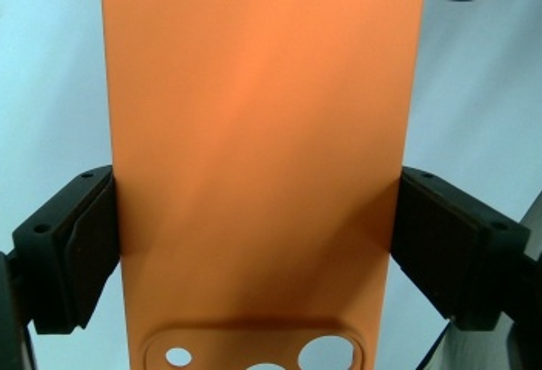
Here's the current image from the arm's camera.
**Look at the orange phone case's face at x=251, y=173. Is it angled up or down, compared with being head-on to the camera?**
down

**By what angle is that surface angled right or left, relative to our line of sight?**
4° right

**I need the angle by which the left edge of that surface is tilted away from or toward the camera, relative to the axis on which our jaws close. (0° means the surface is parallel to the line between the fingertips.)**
1° toward

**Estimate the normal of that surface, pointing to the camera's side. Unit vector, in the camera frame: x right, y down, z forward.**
(0.12, 0.24, -0.96)

